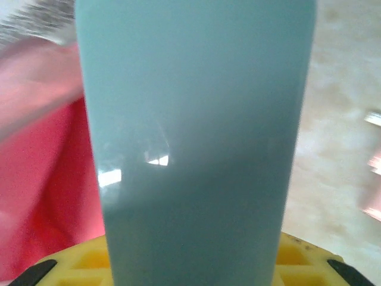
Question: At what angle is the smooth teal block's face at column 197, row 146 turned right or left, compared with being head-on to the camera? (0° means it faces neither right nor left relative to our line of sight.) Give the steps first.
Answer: Normal (right, down, forward): [0.04, 0.22, -0.97]
Result: right by 4°

